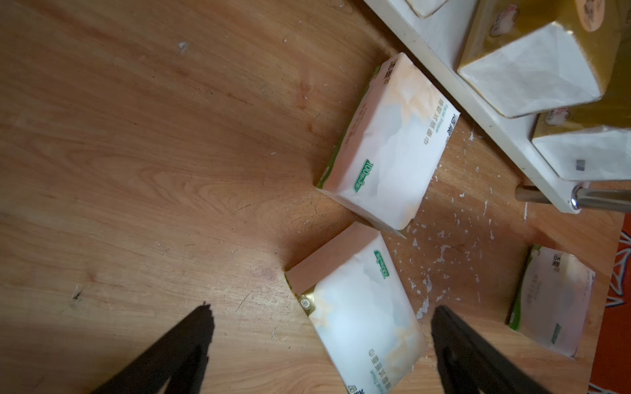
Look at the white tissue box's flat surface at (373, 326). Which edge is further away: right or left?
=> Right.
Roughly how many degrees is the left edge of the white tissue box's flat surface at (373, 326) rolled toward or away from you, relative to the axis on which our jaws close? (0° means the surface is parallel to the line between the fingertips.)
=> 22 degrees toward.
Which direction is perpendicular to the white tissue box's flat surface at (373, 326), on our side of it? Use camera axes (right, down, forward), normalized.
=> x=0.36, y=0.06, z=-0.93
